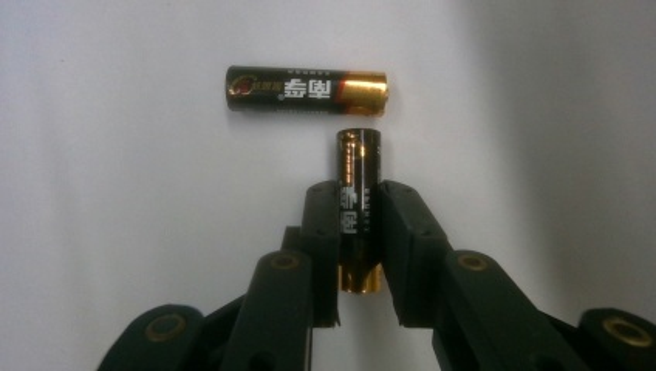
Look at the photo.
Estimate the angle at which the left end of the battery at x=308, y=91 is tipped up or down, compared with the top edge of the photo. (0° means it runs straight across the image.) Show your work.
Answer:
Ends: left x=226, y=87; right x=387, y=96
Result: 3° up
